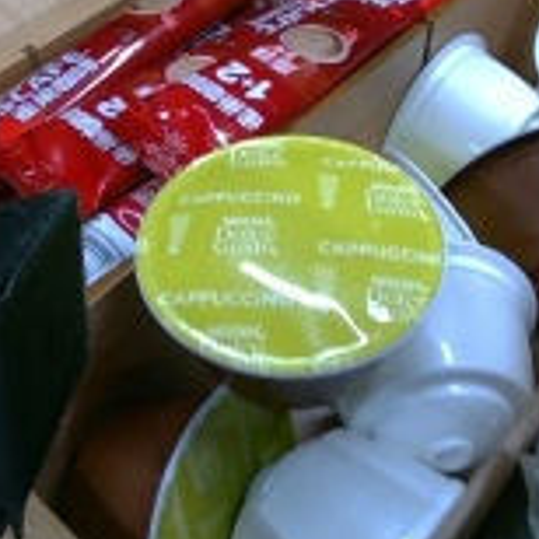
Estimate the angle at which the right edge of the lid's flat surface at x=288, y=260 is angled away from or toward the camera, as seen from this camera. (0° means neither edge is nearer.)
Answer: 1 degree away from the camera
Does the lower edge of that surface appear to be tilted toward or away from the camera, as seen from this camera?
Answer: toward the camera
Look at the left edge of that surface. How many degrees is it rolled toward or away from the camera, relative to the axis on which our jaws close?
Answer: 2 degrees away from the camera
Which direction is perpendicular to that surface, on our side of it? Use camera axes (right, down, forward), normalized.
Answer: (-0.01, -0.59, -0.80)
